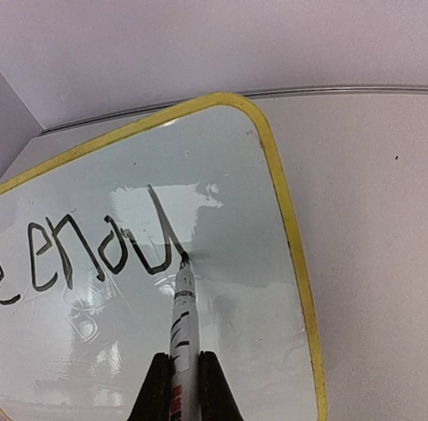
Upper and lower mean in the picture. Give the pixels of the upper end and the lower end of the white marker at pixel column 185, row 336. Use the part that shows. column 186, row 253 and column 184, row 420
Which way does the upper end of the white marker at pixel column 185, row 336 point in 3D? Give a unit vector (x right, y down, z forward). [-0.08, -0.33, 0.94]
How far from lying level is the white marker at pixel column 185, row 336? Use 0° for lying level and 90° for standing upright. 28 degrees
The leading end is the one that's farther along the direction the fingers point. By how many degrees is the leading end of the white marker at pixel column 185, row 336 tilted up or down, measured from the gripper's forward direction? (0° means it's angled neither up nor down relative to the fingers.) 7 degrees down
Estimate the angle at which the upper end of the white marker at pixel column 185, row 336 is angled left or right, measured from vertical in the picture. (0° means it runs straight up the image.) 1 degree right
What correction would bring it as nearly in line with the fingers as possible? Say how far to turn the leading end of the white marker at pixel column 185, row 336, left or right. 0 degrees
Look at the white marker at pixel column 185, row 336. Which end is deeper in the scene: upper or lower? upper
